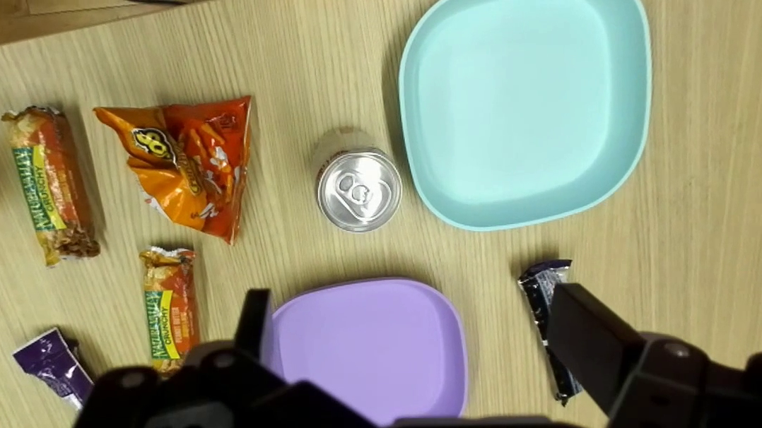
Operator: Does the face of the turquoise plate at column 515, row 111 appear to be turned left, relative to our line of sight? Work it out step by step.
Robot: Normal (right, down, forward): (0.14, 0.28, -0.95)
Result: no
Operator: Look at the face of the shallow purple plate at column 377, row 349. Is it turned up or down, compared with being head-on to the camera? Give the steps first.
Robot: Normal (right, down, forward): (0.15, 0.27, -0.95)
Result: down
